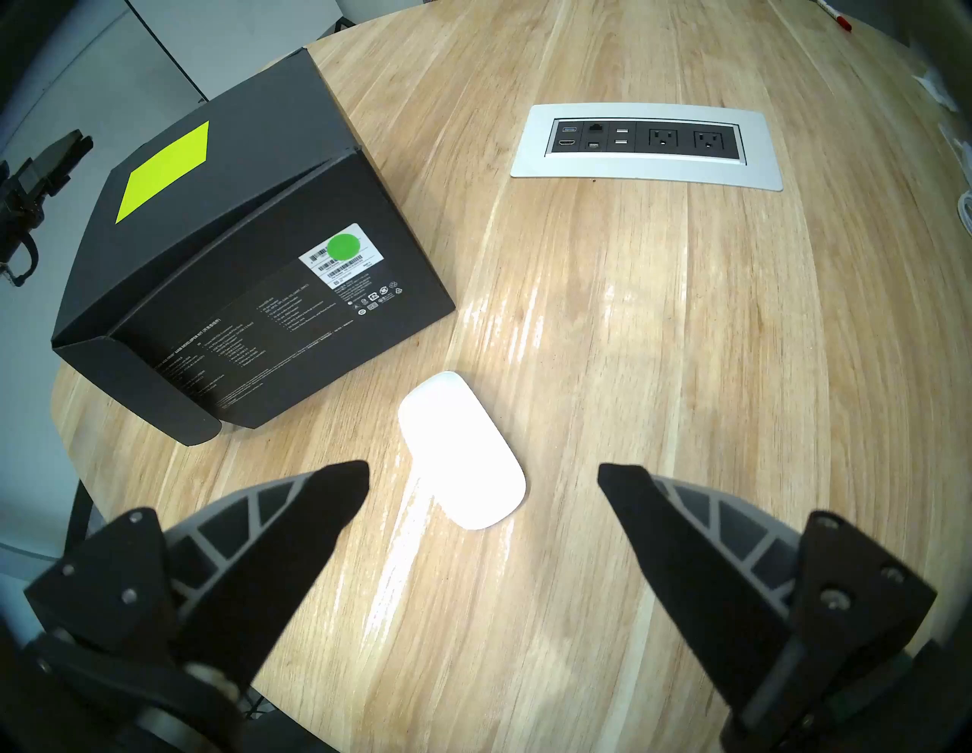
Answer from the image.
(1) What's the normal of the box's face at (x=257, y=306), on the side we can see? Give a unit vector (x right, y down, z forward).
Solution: [0.49, 0.75, -0.44]
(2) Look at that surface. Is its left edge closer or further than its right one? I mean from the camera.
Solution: closer
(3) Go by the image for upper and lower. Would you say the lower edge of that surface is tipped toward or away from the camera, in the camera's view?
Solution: away
